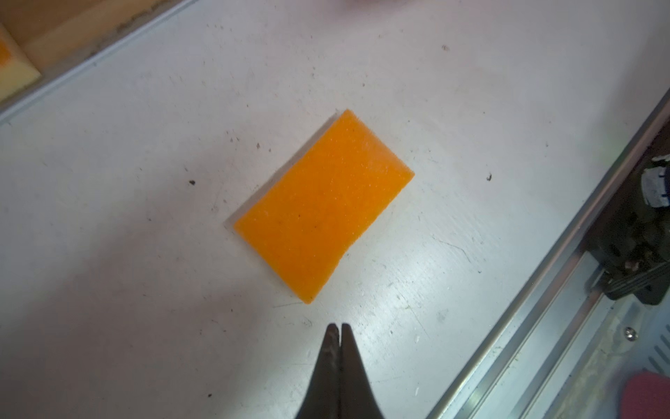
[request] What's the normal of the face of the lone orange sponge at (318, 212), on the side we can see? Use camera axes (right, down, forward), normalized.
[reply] [0.10, -0.17, -0.98]
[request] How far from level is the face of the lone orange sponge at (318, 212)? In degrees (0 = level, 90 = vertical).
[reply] 1 degree
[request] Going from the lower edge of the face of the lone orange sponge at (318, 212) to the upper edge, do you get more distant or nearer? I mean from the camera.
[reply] More distant
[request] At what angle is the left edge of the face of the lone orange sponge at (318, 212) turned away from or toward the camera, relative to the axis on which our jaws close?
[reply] 6 degrees toward
